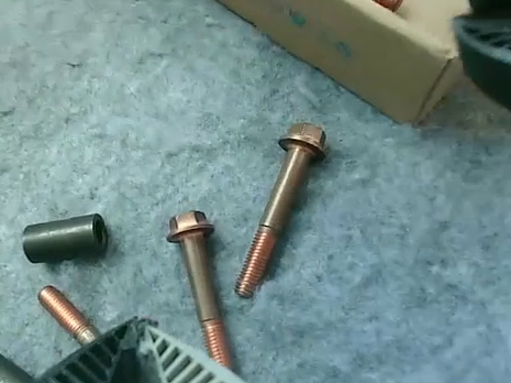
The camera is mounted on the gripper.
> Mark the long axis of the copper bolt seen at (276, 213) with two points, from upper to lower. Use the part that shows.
(312, 125) and (242, 297)
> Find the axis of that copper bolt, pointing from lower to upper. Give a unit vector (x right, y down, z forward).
x=0.36, y=-0.90, z=0.24
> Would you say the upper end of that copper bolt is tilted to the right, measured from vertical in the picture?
Yes
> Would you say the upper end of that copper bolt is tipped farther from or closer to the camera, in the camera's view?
Farther
